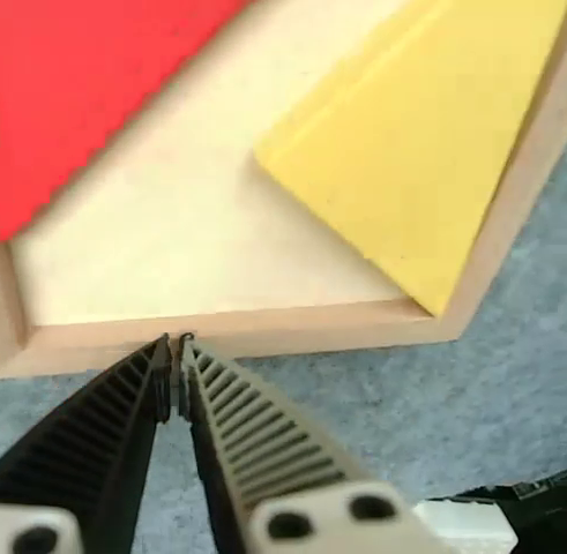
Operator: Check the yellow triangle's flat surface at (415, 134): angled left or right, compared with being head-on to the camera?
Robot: right
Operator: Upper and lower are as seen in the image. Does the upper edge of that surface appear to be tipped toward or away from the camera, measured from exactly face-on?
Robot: toward the camera
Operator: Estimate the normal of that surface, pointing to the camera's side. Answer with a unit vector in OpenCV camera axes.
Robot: x=0.27, y=0.63, z=-0.72
